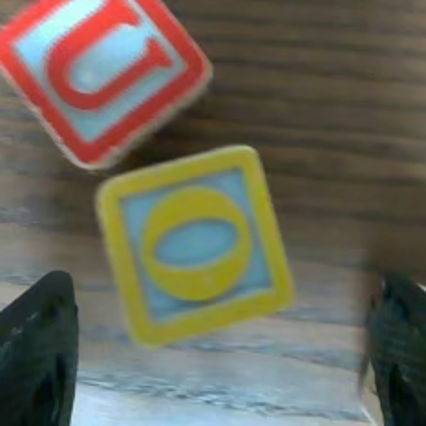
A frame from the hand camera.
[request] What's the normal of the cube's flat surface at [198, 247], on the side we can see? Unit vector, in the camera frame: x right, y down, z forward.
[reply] (0.05, 0.09, -0.99)
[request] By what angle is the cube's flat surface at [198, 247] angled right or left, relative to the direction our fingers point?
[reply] Right by 4°.
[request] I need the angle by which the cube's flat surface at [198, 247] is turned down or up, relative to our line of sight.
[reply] Down by 9°.
